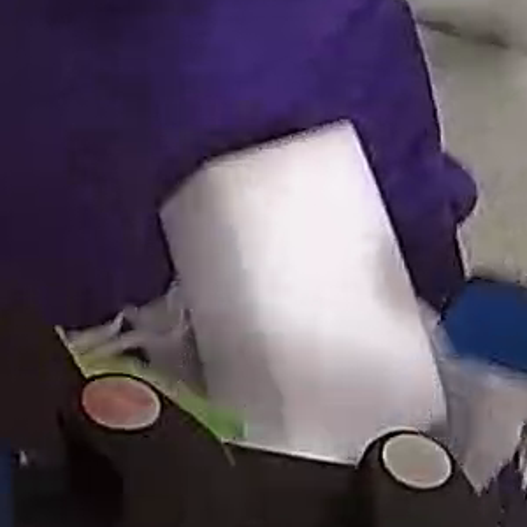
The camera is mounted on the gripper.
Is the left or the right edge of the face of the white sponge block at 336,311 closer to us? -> left
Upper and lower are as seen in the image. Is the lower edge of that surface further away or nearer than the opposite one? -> nearer
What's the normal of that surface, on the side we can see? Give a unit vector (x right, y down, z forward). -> (0.51, -0.25, -0.82)
